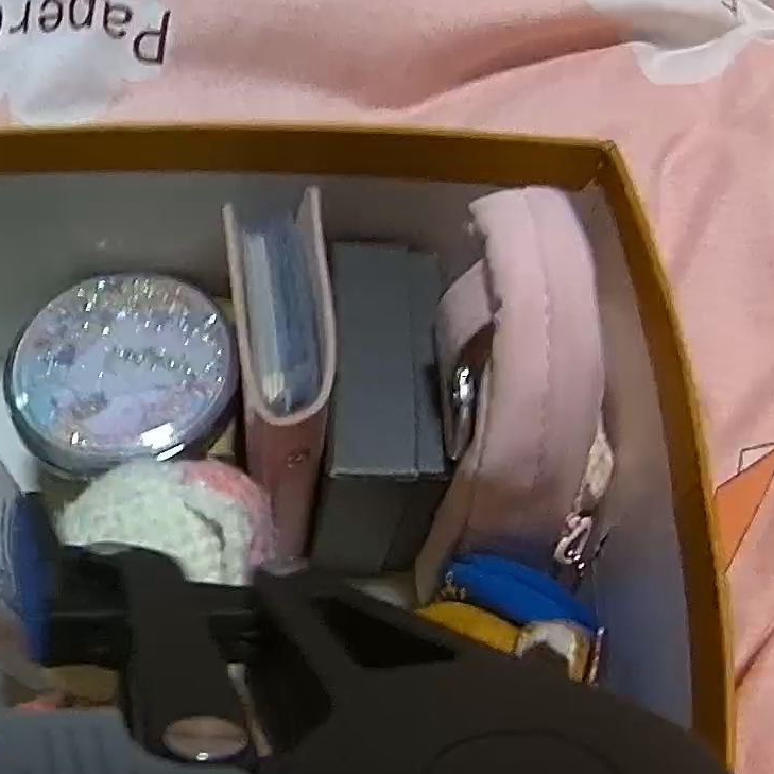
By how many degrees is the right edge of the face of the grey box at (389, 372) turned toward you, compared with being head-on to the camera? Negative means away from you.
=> -13
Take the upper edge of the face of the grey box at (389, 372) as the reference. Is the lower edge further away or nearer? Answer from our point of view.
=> Nearer
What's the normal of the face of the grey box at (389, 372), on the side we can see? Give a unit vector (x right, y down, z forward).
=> [0.19, -0.52, -0.83]
